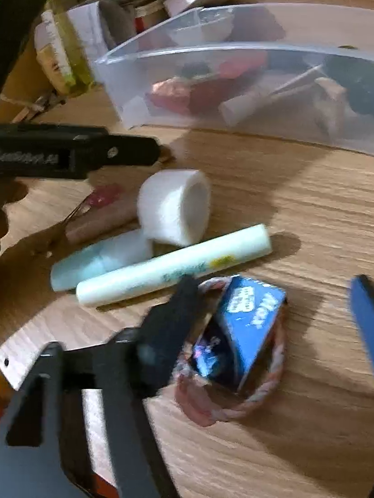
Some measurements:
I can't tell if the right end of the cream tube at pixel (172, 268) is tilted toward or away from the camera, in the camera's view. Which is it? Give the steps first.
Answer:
Ends: right (269, 235); left (77, 298)
Axis, left to right (right, down, forward): x=0.93, y=-0.32, z=-0.17
Result: toward
